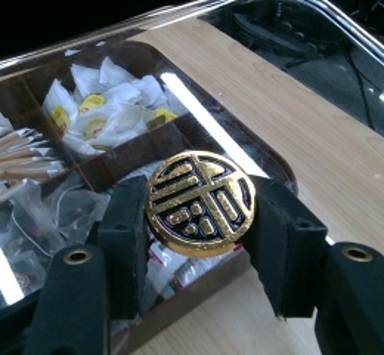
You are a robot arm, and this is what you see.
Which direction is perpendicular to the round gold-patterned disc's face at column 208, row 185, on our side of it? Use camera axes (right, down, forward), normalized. [-0.06, -0.54, -0.84]
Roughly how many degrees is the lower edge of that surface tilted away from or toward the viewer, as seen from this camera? 31° toward
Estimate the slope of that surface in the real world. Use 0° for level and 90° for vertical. 7°
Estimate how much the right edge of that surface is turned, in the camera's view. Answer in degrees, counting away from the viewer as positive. -1
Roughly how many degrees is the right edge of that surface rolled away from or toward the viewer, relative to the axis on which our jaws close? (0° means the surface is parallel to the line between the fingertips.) 8° toward
